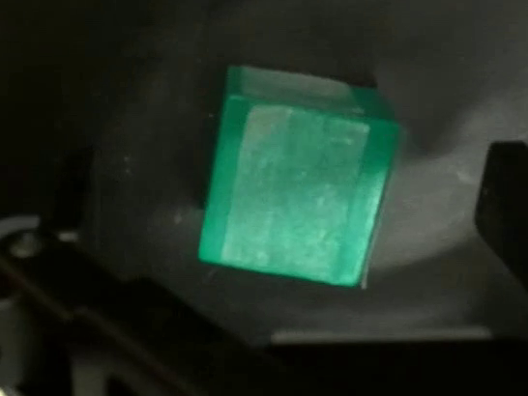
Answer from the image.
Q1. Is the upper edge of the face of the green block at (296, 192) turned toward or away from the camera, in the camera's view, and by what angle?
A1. 19 degrees toward

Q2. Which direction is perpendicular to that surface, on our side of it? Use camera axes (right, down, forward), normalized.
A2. x=0.03, y=0.33, z=-0.94

